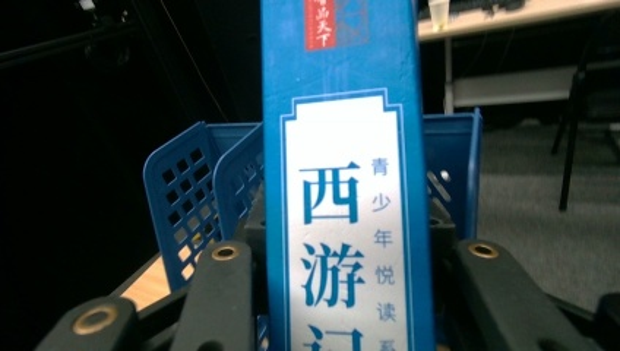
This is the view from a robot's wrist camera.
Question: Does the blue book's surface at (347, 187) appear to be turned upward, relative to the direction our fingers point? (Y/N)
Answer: Y

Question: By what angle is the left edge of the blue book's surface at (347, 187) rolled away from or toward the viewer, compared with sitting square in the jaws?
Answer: 13 deg away from the viewer

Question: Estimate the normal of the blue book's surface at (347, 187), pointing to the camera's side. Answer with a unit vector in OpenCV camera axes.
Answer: (-0.21, -0.02, -0.98)

